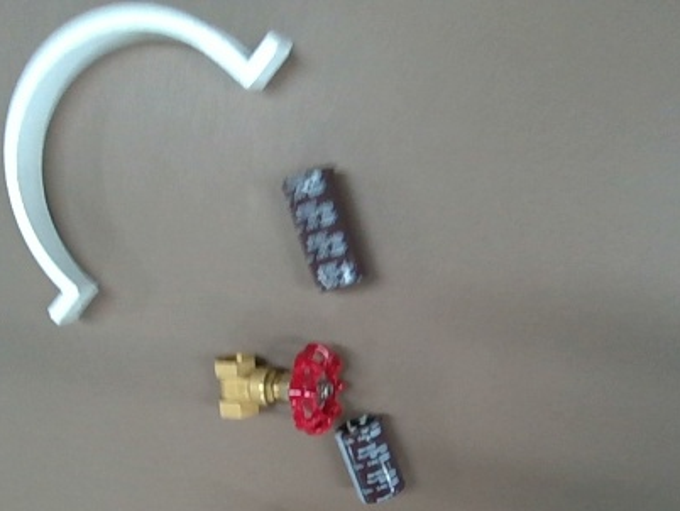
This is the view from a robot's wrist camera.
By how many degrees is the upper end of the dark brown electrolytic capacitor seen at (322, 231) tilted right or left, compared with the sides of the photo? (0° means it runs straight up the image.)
15 deg left.

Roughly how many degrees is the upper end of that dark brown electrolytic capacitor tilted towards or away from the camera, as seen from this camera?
0 deg.

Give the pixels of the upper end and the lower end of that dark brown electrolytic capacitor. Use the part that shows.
(306, 170) and (338, 289)

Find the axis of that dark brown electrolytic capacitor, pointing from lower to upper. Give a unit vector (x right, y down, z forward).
x=-0.26, y=-0.97, z=-0.04

